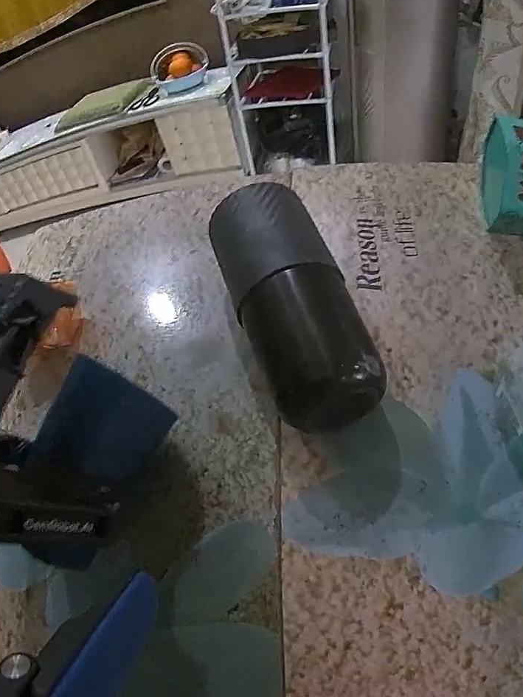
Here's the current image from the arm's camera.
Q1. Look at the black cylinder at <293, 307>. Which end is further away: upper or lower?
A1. Upper.

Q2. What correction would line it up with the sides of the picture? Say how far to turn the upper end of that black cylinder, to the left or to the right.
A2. Turn it right by 22 degrees.

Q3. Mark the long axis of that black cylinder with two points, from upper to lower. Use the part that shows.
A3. <245, 186> and <342, 429>

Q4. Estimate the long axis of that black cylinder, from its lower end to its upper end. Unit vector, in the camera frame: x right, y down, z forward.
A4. x=-0.30, y=-0.84, z=0.46

